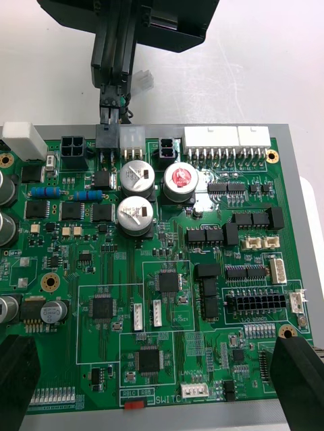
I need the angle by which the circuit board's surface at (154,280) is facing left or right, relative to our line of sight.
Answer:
right by 2°
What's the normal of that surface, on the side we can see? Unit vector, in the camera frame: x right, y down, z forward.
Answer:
(0.06, -0.27, -0.96)
